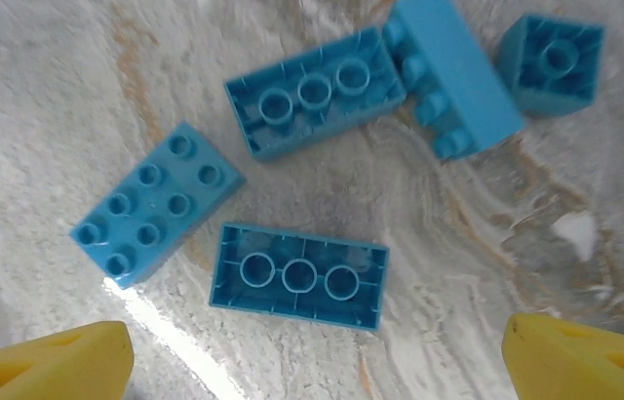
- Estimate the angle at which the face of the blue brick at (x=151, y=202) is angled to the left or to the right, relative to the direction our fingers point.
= 0°
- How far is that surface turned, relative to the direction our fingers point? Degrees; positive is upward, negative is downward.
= 29
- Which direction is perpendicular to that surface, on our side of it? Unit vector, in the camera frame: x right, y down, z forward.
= (-0.01, -0.04, -1.00)
